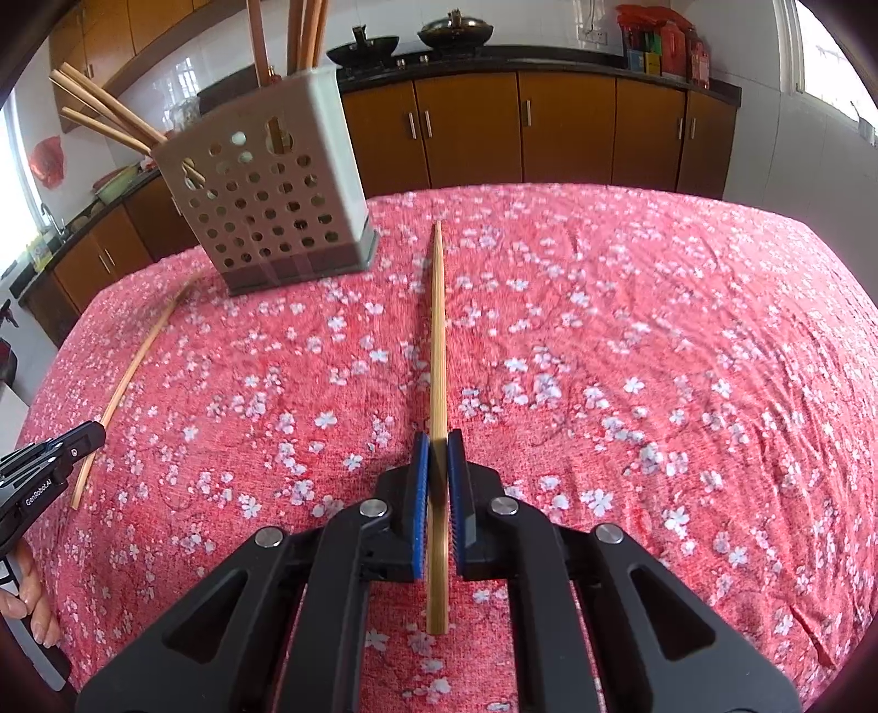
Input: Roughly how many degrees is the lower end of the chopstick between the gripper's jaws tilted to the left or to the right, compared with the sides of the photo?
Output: 0 degrees
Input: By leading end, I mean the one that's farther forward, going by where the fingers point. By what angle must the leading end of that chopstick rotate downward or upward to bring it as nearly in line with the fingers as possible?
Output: Turn it 35 degrees down
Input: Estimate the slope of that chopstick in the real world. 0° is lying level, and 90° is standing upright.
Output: 1 degree
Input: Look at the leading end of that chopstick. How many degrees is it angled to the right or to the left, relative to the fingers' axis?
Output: 0 degrees
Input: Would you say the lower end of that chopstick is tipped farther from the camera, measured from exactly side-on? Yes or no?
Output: No
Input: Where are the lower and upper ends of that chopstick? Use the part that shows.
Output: (x=438, y=634) and (x=438, y=220)
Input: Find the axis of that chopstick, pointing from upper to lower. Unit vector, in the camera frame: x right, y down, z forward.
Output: [0.00, 0.76, -0.65]
